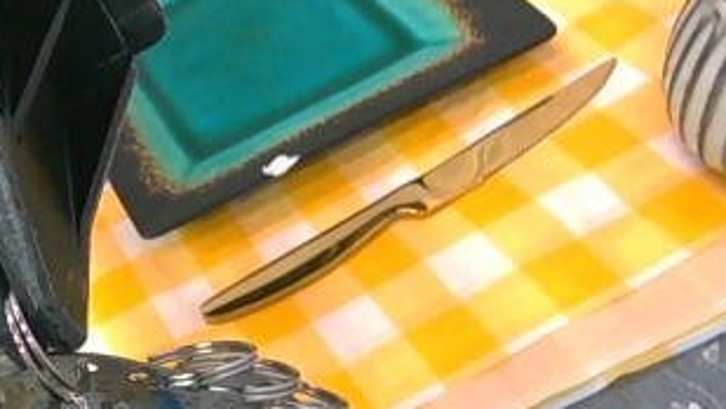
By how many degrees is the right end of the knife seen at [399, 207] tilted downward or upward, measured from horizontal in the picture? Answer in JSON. {"direction": "up", "degrees": 31}
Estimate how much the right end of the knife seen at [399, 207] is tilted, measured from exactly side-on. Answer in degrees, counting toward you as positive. -21
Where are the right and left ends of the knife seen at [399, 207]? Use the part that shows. [623, 74] and [206, 321]
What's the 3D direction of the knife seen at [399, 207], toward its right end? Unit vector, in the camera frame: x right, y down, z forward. (0.81, -0.49, 0.32)
